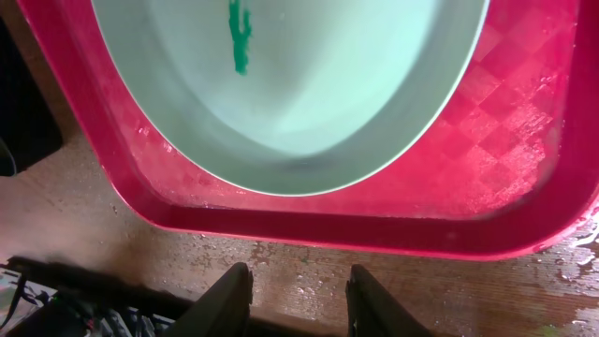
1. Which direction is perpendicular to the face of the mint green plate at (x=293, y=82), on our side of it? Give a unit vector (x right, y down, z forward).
x=-0.38, y=0.43, z=-0.82
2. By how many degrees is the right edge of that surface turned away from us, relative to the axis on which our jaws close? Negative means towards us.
-22
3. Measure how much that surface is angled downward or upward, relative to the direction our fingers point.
Downward by 3°
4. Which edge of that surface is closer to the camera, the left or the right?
The right edge
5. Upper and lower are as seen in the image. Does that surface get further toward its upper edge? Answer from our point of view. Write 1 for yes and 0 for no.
0
